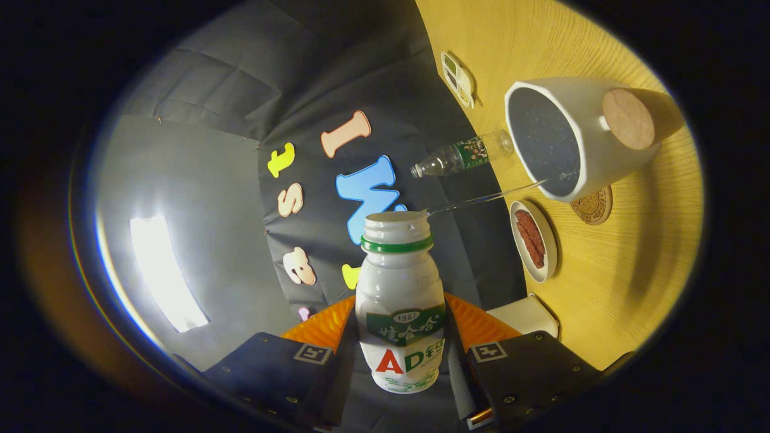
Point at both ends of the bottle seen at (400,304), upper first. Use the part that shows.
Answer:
(402,211) and (398,393)
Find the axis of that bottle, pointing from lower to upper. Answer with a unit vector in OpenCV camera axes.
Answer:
x=0.03, y=-1.00, z=0.05
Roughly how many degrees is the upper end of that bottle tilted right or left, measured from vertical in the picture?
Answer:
right by 1 degree
